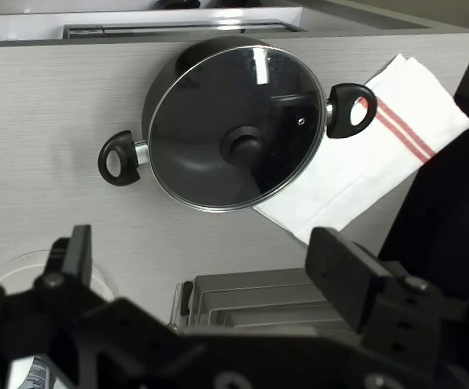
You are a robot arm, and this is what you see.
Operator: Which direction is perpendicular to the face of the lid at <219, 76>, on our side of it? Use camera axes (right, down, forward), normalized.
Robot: (0.23, 0.61, -0.76)
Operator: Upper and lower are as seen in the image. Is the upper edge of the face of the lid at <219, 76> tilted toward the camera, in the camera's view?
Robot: Yes.
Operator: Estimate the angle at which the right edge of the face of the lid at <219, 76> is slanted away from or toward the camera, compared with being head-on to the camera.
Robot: Away by 14 degrees.
